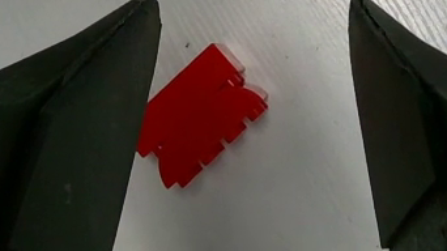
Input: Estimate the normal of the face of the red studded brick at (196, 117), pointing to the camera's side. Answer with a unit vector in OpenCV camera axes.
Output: [-0.17, 0.13, -0.98]
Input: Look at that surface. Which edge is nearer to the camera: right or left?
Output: Right.
